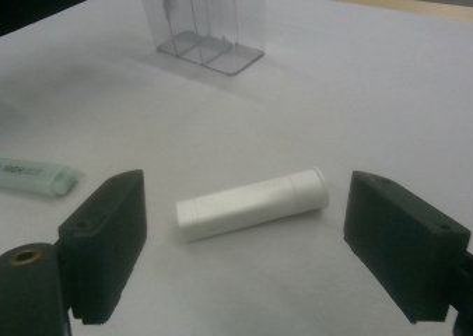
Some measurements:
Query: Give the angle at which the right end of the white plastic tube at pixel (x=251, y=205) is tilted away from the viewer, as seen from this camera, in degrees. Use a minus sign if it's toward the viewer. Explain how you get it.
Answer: Ends: right (x=325, y=186); left (x=178, y=223)
Axis, left to right (right, down, forward): (0.97, -0.24, 0.06)
Result: 5
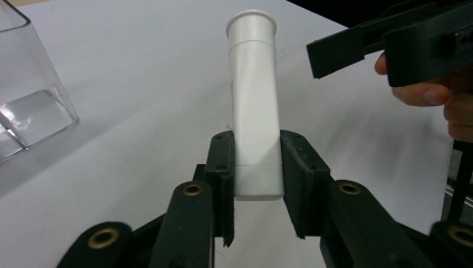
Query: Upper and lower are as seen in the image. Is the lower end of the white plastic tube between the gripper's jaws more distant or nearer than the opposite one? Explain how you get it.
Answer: Ends: lower (x=260, y=199); upper (x=249, y=10)
Axis, upper to lower (right, down, forward): (0.02, 0.93, -0.36)
Result: nearer
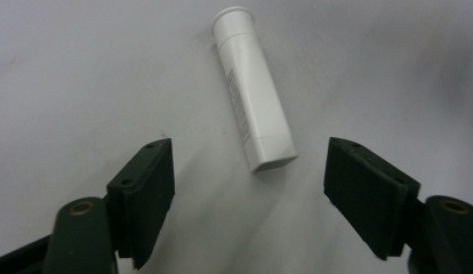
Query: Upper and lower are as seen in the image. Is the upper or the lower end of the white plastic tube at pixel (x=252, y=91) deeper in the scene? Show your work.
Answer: Ends: upper (x=227, y=8); lower (x=275, y=167)
Axis, lower to upper (right, down, forward): (-0.24, -0.92, 0.31)
Result: the upper end
